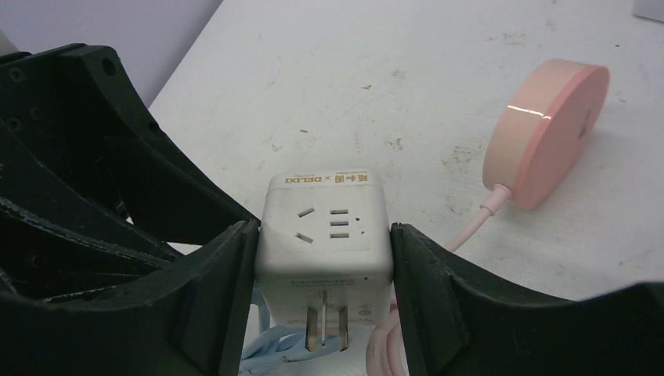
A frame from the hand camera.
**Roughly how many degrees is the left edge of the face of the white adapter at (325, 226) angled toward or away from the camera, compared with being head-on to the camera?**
Away from the camera by 6°.

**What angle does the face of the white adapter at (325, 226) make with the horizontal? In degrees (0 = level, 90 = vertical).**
25°.

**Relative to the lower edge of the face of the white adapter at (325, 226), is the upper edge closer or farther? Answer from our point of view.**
Farther.

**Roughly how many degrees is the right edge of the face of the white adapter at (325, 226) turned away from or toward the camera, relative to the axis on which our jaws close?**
Toward the camera by 5°.

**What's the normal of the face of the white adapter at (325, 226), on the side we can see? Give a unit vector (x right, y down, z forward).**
x=-0.07, y=-0.67, z=-0.74

